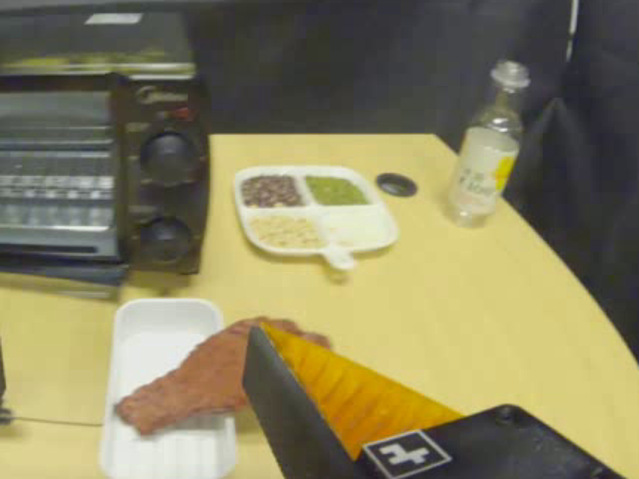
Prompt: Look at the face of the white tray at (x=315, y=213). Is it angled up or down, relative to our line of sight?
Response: Up.

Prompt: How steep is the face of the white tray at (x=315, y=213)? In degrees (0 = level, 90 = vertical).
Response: 2°.

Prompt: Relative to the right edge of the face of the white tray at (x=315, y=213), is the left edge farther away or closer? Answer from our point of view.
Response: Closer.

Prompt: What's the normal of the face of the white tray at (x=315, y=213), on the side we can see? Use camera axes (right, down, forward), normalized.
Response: x=0.20, y=-0.74, z=-0.64

